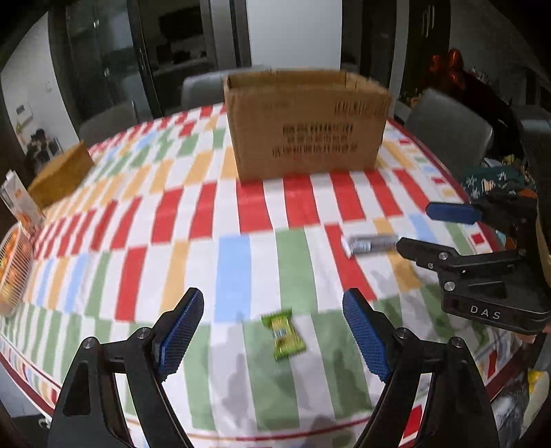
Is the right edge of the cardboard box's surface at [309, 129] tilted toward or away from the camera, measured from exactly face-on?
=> away
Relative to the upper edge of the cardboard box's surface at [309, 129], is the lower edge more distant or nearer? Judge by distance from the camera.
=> more distant
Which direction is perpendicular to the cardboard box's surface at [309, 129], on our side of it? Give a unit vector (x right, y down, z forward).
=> (0.17, 0.78, -0.61)
